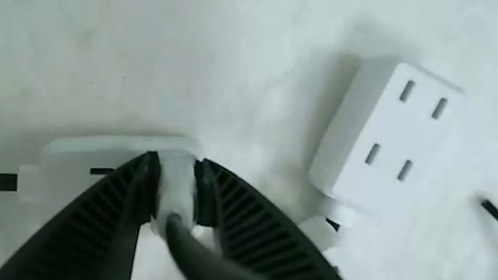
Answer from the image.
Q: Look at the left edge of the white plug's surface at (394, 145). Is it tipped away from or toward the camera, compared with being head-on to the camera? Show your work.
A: Normal (right, down, forward): x=0.23, y=0.20, z=-0.95
Result: Toward
